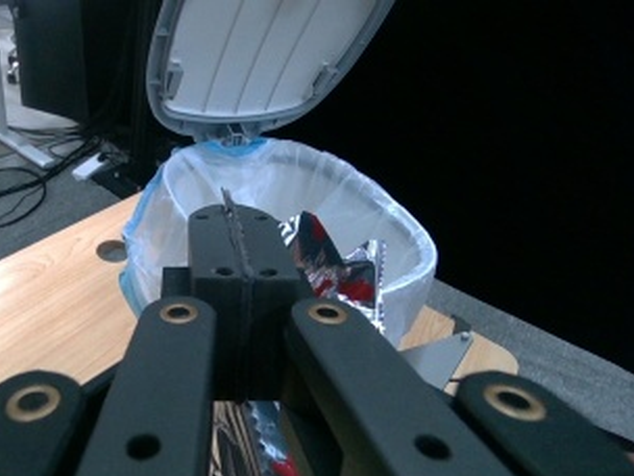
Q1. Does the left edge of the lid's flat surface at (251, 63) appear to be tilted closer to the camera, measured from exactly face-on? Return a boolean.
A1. true

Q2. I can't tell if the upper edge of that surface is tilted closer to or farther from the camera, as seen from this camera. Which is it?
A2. closer

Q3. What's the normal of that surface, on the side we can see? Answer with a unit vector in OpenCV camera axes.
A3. [0.45, 0.82, -0.35]

